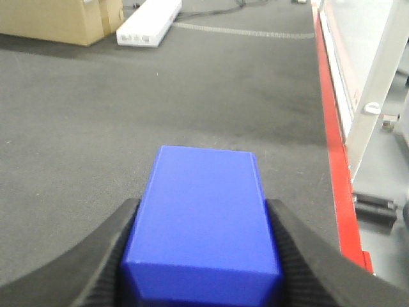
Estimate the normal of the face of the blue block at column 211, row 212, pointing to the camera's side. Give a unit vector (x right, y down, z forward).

(0.09, -0.90, -0.44)

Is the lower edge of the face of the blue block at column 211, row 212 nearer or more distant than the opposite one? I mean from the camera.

nearer

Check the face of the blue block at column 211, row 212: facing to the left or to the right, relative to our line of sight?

to the right

